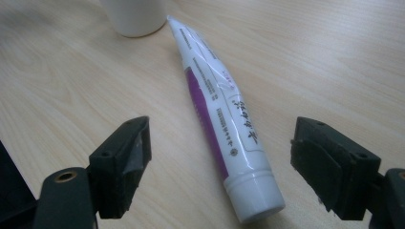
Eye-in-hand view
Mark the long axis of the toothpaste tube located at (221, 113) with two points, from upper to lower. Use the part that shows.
(178, 12) and (266, 217)
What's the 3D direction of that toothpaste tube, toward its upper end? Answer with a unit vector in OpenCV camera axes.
(-0.28, -0.78, 0.55)
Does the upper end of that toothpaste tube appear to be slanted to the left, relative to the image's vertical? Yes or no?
yes
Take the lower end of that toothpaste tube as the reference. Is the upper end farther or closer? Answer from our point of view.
farther
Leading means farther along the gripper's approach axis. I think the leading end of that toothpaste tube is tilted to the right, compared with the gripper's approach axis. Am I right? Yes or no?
no
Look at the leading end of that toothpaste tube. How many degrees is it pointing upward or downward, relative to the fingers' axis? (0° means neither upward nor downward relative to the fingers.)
upward by 37°
